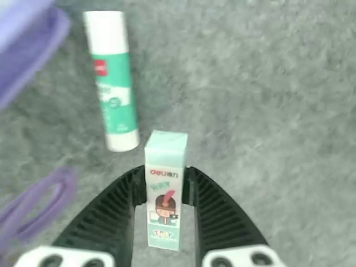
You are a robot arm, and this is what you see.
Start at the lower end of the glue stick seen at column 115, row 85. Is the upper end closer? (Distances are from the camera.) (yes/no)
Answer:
Yes.
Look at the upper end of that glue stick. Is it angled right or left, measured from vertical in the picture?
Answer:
Left.
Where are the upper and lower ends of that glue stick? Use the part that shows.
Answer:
column 104, row 10 and column 124, row 151
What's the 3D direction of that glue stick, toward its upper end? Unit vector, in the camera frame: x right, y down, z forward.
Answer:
[-0.04, -0.92, -0.38]
